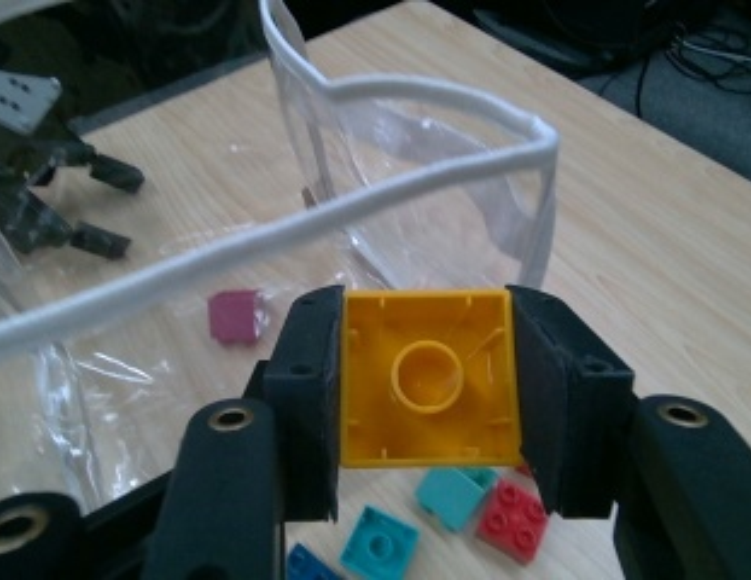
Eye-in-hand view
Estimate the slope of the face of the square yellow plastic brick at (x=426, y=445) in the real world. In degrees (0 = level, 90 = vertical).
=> 28 deg
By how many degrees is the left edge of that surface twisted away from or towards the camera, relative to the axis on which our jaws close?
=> 1 deg away
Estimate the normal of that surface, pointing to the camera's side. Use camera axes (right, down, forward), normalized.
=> x=-0.02, y=-0.13, z=-0.99
